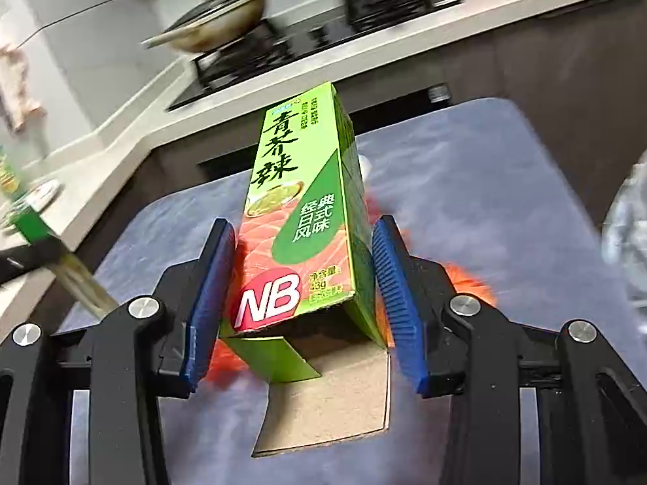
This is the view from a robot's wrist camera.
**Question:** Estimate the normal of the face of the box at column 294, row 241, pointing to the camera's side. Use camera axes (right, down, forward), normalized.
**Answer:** [-0.34, -0.61, -0.71]

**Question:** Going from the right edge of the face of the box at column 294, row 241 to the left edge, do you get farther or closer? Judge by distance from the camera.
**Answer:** farther

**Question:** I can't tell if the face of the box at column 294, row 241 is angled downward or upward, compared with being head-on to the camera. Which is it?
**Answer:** up

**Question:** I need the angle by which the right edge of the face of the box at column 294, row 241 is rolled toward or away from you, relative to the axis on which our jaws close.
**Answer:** 22° toward

